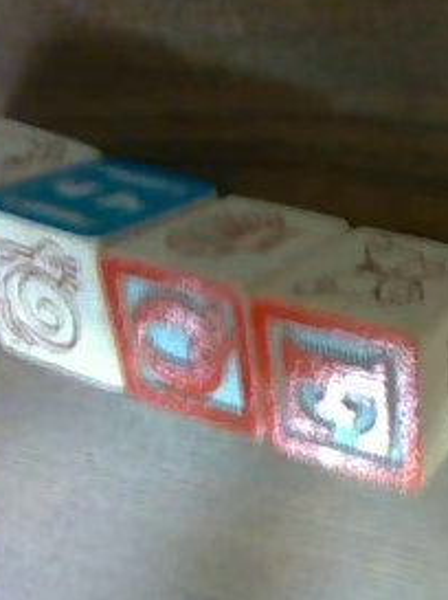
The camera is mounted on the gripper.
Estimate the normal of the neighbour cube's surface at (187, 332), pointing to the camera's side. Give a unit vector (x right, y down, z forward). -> (-0.65, 0.40, -0.65)
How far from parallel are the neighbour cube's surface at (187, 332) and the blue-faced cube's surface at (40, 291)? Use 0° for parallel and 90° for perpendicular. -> 1°
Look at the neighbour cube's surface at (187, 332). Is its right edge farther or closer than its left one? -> closer
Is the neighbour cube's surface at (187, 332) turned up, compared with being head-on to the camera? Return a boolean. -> false
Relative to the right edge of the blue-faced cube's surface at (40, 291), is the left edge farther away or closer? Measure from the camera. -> farther away
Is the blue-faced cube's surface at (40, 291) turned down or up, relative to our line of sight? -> down
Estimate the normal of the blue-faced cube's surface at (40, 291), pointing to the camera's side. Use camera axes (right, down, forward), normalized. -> (-0.66, 0.39, -0.64)
